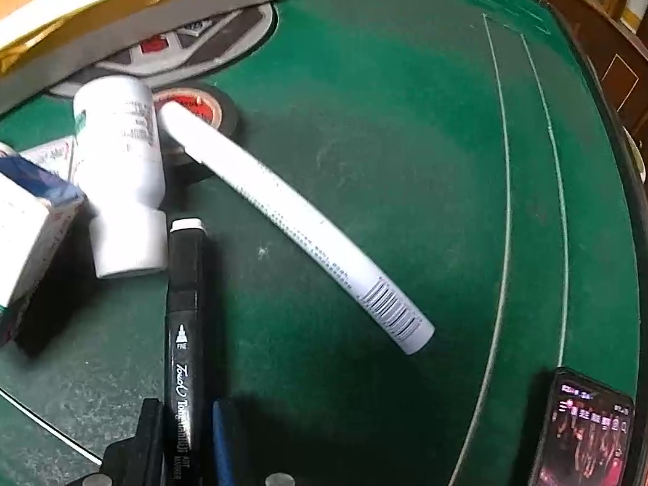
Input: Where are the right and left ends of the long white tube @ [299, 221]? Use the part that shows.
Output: [426, 345] and [157, 112]
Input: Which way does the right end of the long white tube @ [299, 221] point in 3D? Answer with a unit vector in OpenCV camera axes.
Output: [0.74, 0.66, -0.11]
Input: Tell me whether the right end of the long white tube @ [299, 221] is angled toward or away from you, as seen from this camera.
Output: Toward.
